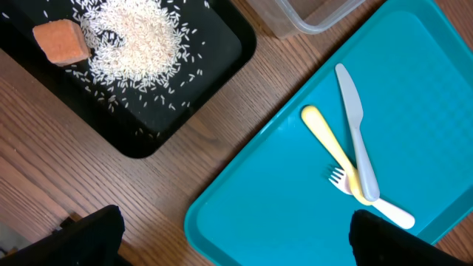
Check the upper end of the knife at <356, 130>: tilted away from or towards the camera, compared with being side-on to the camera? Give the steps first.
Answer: Ends: upper <342, 62>; lower <371, 201>
Axis, lower to upper (right, down, forward): x=-0.28, y=-0.95, z=-0.15
Result: towards
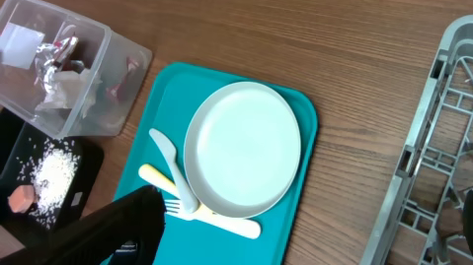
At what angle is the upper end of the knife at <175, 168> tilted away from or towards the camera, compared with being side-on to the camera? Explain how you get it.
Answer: Ends: upper <156, 126>; lower <193, 212>
Axis, lower to upper (right, down, forward): x=-0.42, y=-0.66, z=0.62
Result: 39 degrees away
